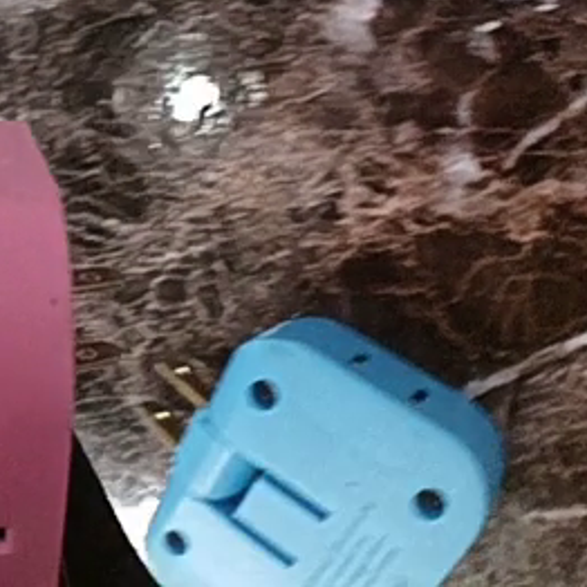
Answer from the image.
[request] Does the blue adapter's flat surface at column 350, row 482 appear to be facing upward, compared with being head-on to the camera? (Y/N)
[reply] N
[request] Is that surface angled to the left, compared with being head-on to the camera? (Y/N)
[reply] Y
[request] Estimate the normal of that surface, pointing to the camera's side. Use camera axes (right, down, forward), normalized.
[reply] x=-0.43, y=0.20, z=-0.88
